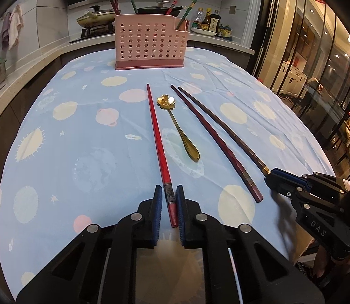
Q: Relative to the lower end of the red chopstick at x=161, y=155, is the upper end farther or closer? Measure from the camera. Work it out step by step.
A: Ends: upper x=147, y=84; lower x=176, y=227
Axis, lower to upper (right, down, forward): (-0.22, -0.78, 0.58)
Result: farther
